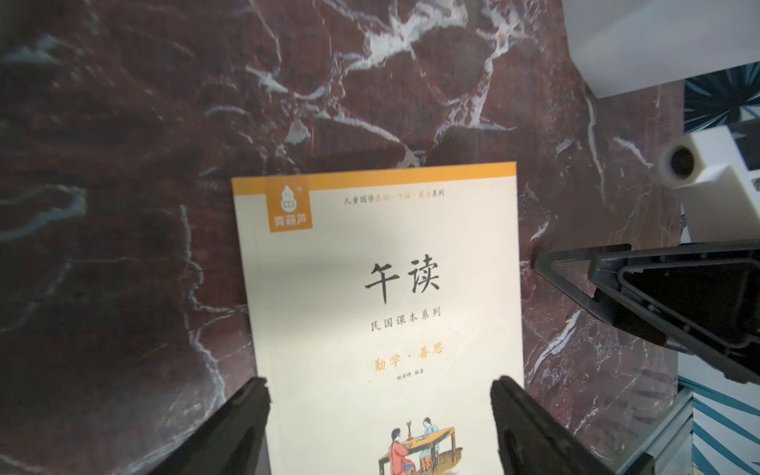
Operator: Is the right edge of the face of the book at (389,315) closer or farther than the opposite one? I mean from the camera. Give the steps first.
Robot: Normal (right, down, forward): [0.48, 0.02, -0.88]
Result: farther
